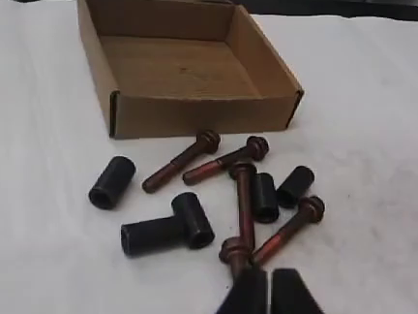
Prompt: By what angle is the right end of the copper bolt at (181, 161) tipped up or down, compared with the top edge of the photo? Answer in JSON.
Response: {"direction": "up", "degrees": 38}

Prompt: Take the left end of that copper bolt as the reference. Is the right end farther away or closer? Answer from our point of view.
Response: farther away

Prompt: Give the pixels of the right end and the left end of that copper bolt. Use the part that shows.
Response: (217, 133) and (144, 190)

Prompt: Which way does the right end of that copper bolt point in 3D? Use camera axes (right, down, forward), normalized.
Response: [0.61, -0.50, 0.62]

